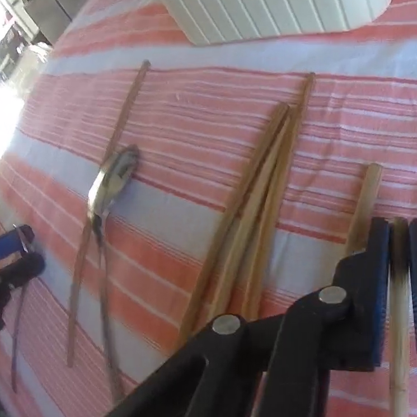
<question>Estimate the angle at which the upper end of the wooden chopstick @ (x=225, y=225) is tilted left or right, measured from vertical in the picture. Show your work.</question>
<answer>Ends: upper (x=285, y=103); lower (x=178, y=350)
Result: right by 23°</answer>
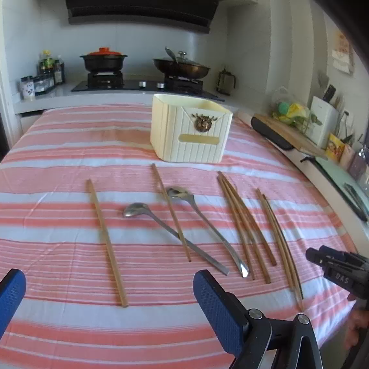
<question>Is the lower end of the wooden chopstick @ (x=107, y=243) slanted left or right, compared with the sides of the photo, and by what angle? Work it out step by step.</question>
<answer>Ends: lower (x=127, y=306); upper (x=89, y=179)
Result: right by 16°</answer>
